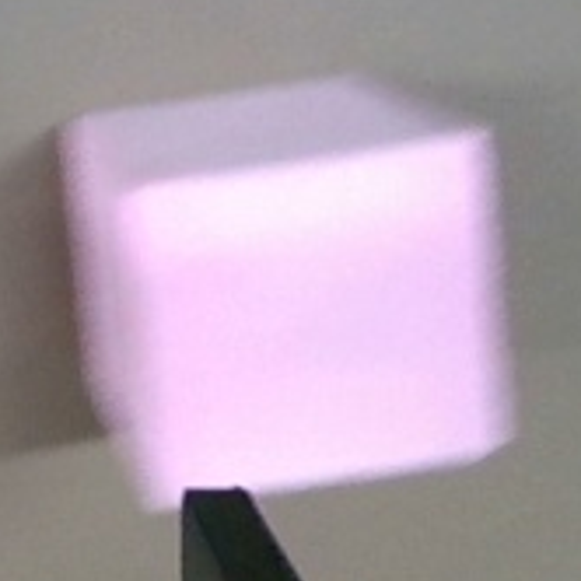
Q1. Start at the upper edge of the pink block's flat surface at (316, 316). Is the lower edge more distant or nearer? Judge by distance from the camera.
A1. more distant

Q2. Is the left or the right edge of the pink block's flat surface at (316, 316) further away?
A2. right

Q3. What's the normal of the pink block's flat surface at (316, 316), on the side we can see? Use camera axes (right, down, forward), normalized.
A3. (0.28, 0.29, -0.91)

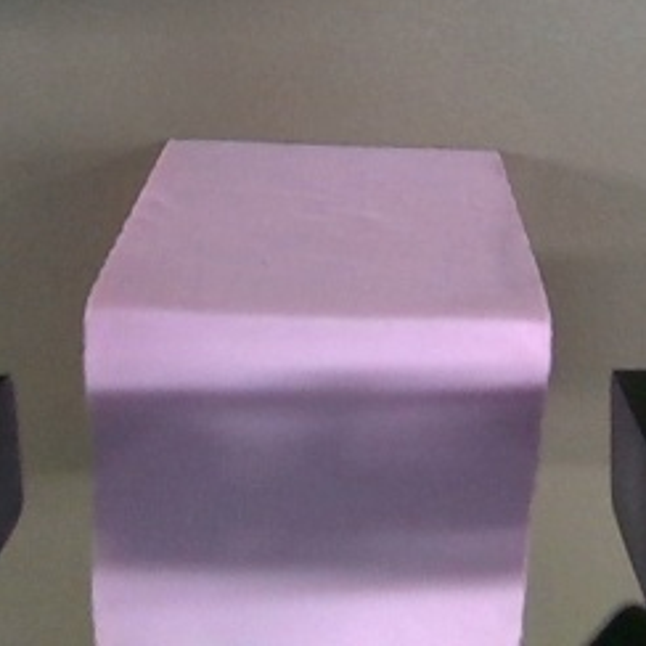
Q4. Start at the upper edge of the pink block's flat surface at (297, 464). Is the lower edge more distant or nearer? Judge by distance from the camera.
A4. more distant

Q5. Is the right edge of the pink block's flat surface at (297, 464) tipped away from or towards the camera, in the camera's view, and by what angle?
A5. towards by 5°

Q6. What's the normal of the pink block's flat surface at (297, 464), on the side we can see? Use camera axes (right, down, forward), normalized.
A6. (-0.06, 0.48, -0.88)

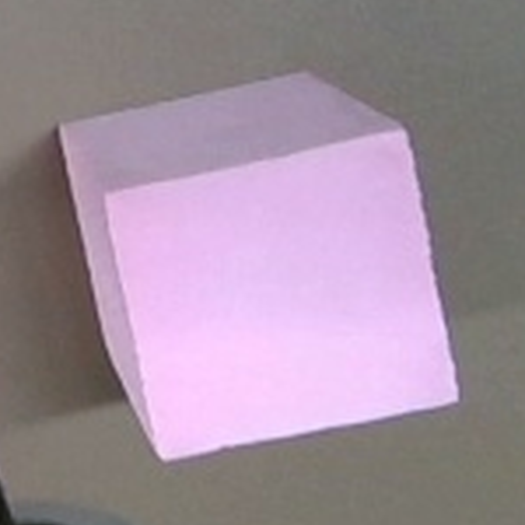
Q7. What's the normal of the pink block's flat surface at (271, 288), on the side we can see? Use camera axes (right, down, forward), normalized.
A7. (0.22, 0.29, -0.93)

